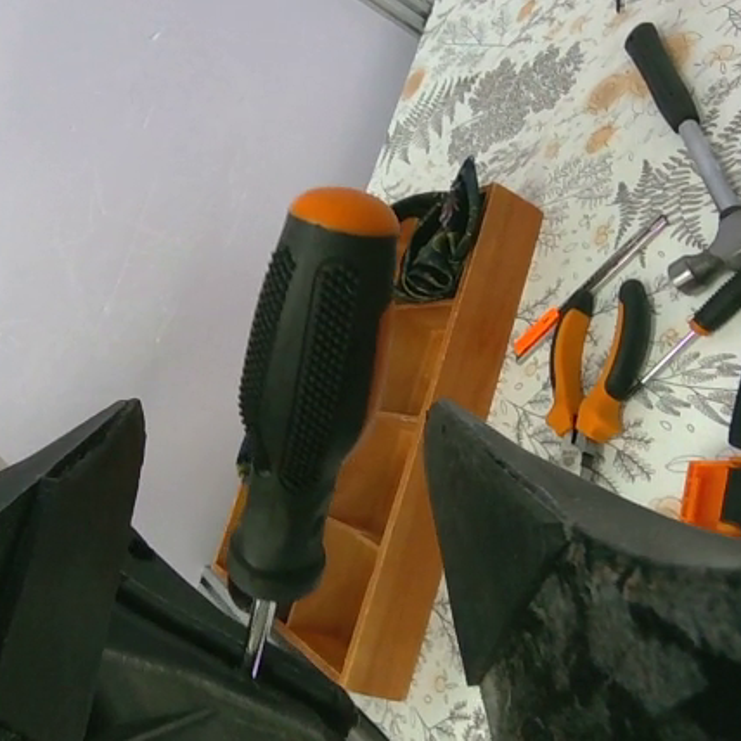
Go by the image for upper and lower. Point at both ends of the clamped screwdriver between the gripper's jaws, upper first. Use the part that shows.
x=351, y=189 and x=251, y=675
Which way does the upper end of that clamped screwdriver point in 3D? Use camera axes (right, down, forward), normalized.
x=0.21, y=-0.89, z=-0.40
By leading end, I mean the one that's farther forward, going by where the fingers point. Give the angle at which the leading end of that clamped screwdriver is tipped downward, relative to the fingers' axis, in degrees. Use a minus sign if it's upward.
-62
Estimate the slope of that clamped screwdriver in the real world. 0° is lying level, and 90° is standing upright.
19°.
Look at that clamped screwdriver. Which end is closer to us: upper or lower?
Upper.
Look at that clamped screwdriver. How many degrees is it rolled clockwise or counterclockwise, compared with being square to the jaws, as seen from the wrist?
11° CW.
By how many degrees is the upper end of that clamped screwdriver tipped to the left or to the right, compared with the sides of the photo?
12° right.
